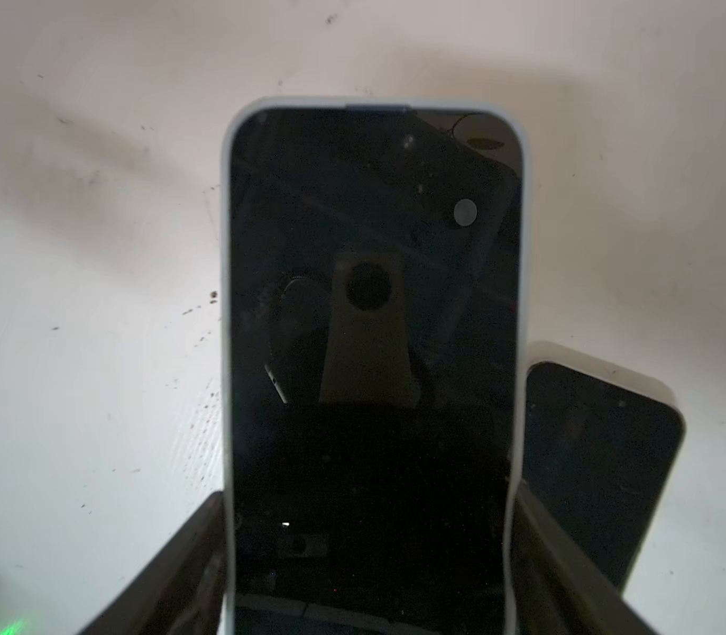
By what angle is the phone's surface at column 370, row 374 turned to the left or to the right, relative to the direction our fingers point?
0°
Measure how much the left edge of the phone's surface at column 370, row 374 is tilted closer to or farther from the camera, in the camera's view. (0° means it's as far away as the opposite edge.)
1° closer to the camera
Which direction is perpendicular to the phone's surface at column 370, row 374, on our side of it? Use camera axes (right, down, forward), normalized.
x=0.00, y=0.06, z=-1.00
